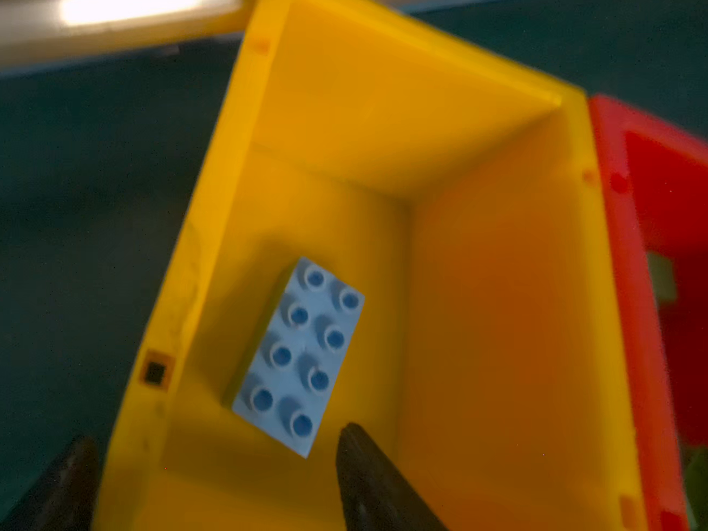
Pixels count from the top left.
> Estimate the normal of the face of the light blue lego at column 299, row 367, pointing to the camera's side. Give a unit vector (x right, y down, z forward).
x=0.43, y=-0.27, z=-0.86
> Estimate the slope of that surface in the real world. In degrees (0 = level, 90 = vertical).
5°.
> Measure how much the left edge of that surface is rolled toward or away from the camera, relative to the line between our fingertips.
Toward the camera by 5°.
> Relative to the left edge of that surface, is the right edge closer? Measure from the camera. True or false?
False.
